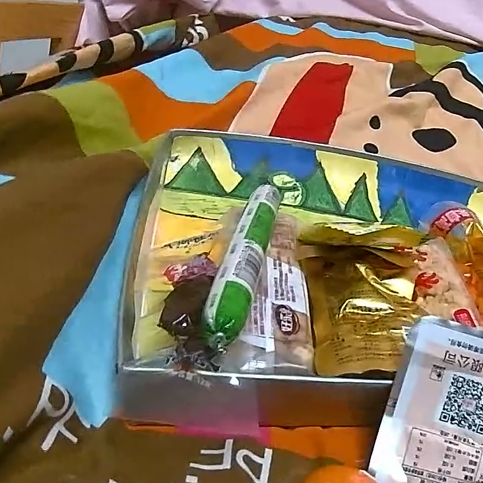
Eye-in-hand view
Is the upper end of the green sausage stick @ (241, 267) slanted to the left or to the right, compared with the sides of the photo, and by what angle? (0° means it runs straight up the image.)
18 degrees right.
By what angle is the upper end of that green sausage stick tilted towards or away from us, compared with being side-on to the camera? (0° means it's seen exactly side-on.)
60 degrees away.
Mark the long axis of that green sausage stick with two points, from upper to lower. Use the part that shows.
(269, 184) and (216, 350)
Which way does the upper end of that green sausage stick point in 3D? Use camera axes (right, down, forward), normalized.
(0.17, -0.47, 0.86)
